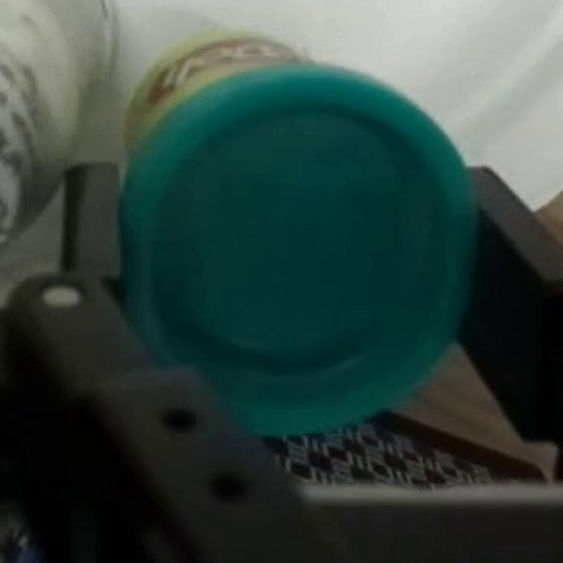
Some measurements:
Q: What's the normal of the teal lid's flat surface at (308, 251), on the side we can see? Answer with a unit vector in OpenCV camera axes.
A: [0.14, 0.20, -0.97]
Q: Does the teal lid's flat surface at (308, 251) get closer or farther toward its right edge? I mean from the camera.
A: Farther.
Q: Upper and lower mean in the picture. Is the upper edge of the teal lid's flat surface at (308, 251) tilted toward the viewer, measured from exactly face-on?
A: Yep.
